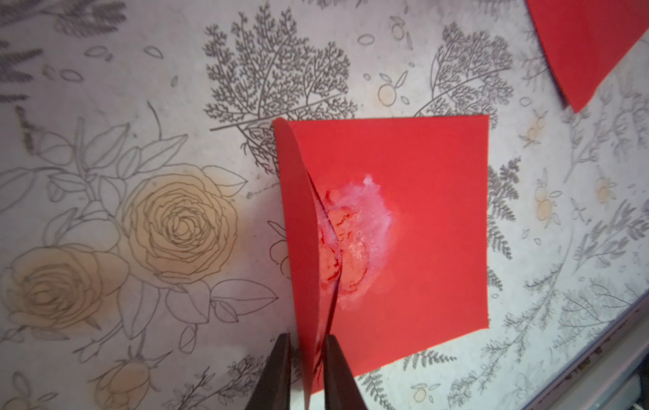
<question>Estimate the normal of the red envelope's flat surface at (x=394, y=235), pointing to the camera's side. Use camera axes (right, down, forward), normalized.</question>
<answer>x=0.36, y=0.05, z=-0.93</answer>
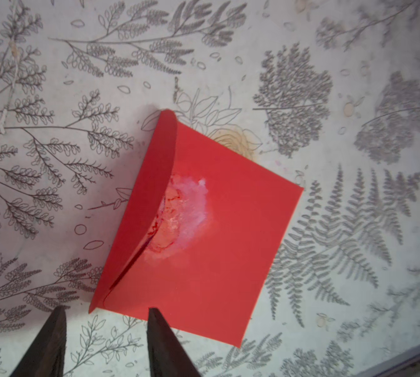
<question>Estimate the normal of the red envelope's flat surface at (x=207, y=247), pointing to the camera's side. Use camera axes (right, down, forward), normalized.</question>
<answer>x=0.59, y=0.09, z=-0.80</answer>
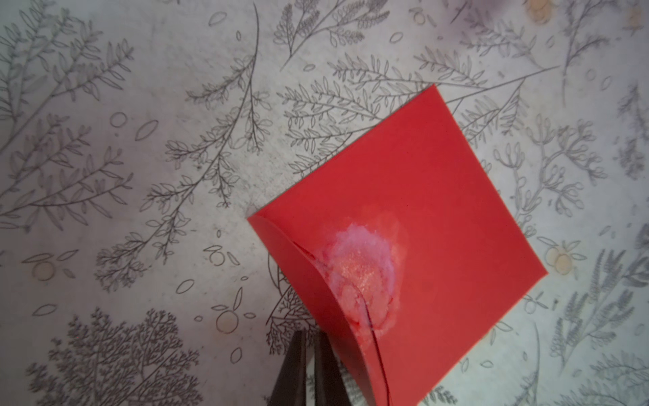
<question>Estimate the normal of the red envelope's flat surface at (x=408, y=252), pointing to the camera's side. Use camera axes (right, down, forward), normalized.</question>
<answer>x=0.19, y=-0.06, z=-0.98</answer>
